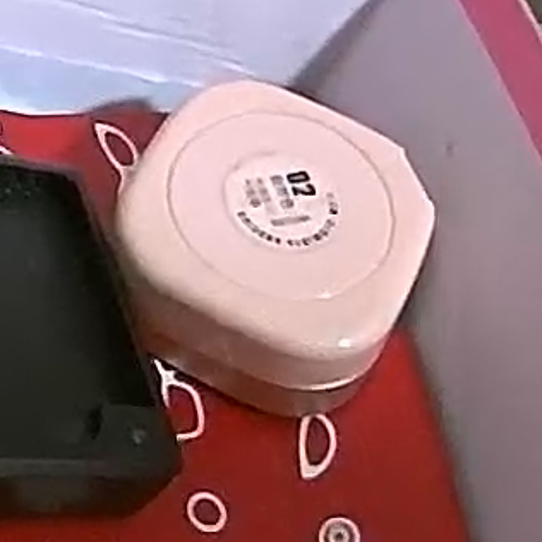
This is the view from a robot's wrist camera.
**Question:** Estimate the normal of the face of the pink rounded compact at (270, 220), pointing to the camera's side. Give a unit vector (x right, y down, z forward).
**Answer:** x=0.23, y=-0.52, z=-0.82

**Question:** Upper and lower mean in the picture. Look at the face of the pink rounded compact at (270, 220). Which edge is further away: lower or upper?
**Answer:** the upper edge

